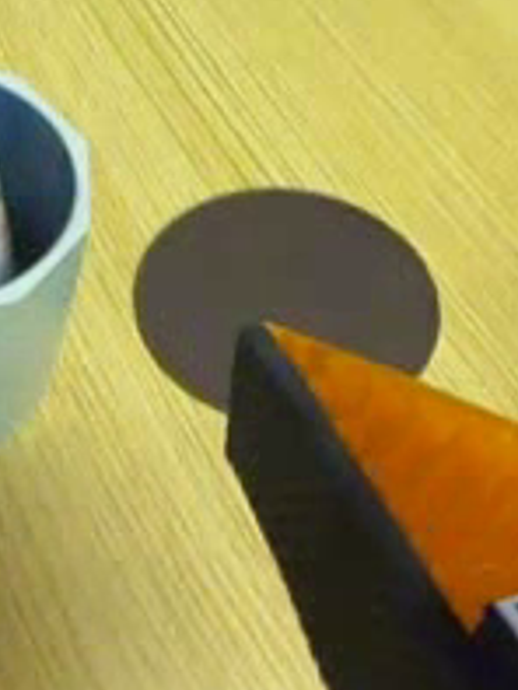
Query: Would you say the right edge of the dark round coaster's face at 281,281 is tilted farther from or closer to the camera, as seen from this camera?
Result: farther
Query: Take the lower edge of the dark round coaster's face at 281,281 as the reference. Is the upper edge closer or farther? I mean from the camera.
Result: farther
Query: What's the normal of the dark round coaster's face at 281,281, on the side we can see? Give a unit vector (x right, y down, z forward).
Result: x=0.25, y=-0.42, z=-0.87
